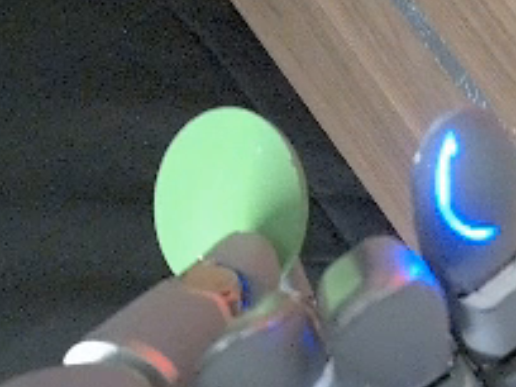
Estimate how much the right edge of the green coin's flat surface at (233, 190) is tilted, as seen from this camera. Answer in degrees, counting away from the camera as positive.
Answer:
-25
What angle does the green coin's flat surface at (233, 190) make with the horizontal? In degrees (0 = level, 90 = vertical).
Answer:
72 degrees.
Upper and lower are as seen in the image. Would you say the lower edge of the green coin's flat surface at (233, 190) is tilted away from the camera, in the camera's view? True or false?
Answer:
False.
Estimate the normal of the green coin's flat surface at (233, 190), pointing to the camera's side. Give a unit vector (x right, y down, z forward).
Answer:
x=-0.37, y=-0.28, z=-0.89
